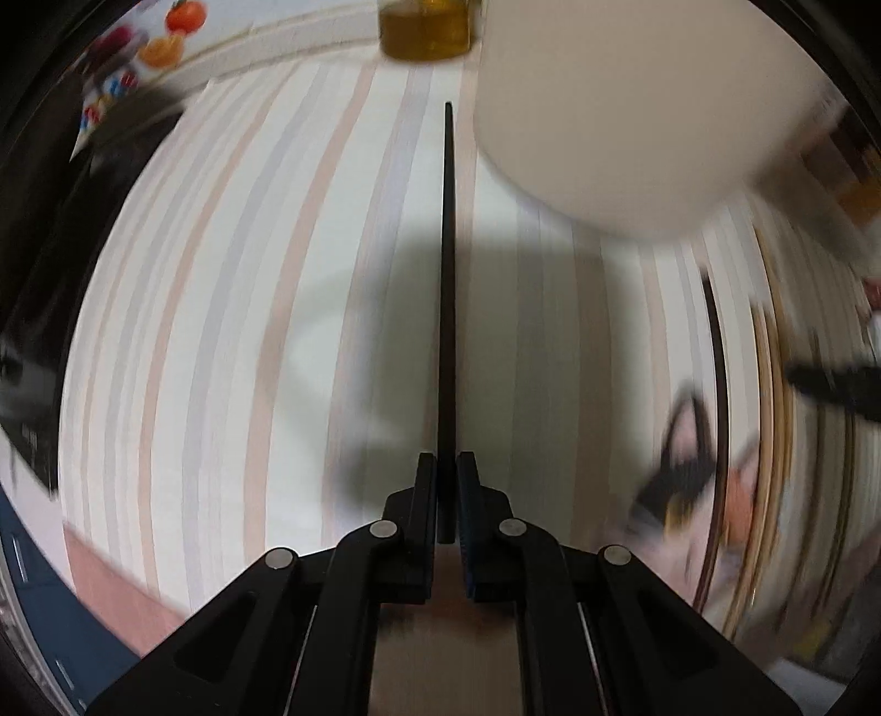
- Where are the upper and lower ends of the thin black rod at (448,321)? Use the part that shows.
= (449,102) and (445,543)
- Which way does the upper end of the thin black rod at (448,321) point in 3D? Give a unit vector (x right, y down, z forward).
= [0.02, -0.96, 0.26]
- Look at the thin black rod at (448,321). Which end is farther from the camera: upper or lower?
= upper
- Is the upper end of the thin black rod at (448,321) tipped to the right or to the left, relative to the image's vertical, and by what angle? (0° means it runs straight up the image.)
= 1° right
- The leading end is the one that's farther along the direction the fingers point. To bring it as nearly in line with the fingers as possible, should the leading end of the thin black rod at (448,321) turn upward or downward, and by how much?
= turn it 62° down
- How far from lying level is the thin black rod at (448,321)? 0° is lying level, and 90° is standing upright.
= 1°
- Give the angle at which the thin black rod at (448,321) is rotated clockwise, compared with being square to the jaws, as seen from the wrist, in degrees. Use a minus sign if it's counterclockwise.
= 1
